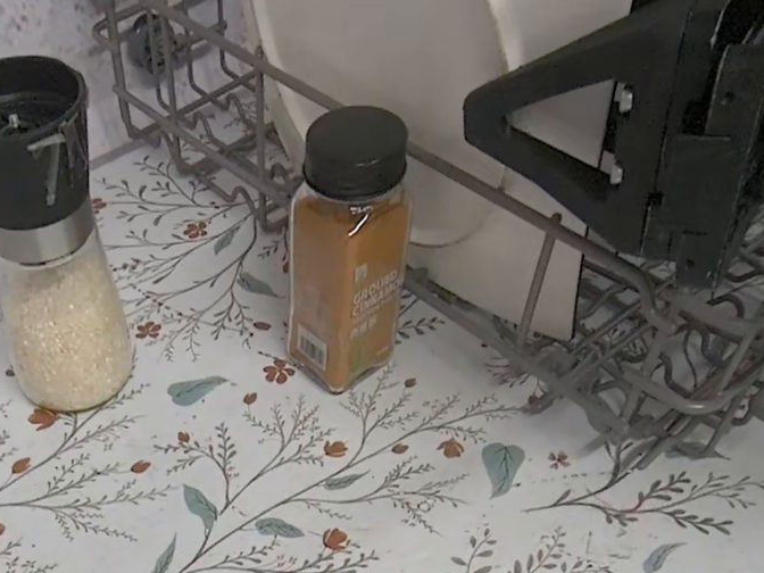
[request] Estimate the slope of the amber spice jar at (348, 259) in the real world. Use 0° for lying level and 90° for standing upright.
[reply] 85°
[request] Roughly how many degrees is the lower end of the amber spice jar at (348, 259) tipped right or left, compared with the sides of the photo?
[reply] left by 5°
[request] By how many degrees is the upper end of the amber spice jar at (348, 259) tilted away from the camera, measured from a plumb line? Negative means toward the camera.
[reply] 5
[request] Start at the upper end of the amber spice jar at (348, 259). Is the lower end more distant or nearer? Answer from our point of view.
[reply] more distant
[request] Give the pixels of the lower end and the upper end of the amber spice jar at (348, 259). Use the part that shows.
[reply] (336, 391) and (361, 106)
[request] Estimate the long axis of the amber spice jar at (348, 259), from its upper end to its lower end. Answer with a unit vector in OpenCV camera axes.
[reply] x=-0.09, y=0.87, z=0.49
